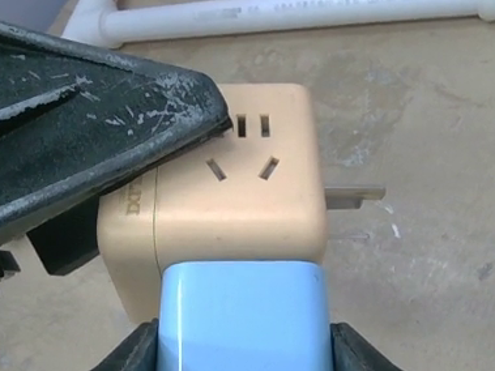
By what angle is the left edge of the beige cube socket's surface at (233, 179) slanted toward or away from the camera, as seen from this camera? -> away from the camera by 1 degree
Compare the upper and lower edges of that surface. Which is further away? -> the upper edge
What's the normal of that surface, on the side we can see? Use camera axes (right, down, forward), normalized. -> [0.01, -0.63, -0.78]
